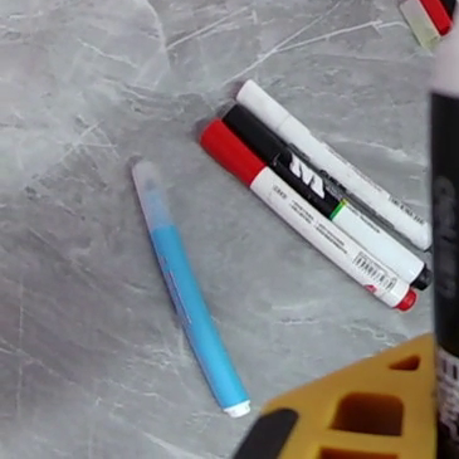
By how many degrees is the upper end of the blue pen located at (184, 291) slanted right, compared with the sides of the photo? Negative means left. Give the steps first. Ends: upper (143, 160); lower (240, 416)
Result: -21
